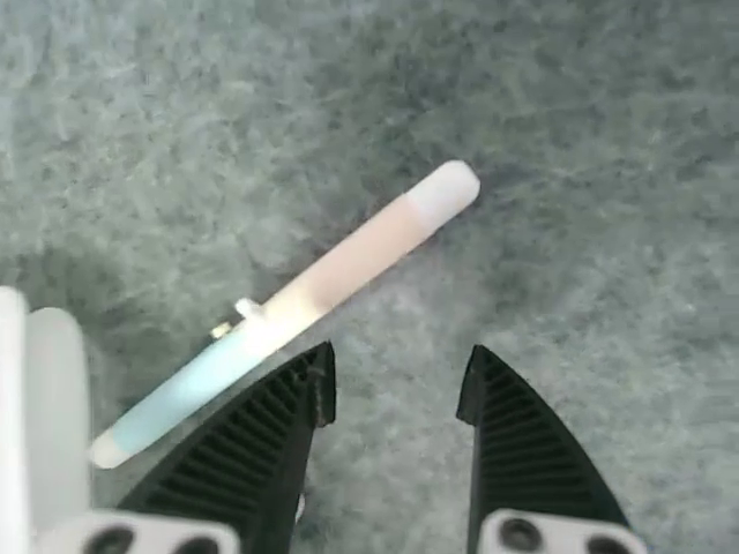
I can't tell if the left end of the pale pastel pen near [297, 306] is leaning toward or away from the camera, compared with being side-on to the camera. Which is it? Away
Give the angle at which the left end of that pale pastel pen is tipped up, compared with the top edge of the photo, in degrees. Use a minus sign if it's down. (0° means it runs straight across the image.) -38
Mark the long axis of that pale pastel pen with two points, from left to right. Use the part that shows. [95, 464] and [471, 170]
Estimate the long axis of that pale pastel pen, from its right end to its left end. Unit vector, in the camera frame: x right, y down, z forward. x=-0.76, y=0.58, z=0.31
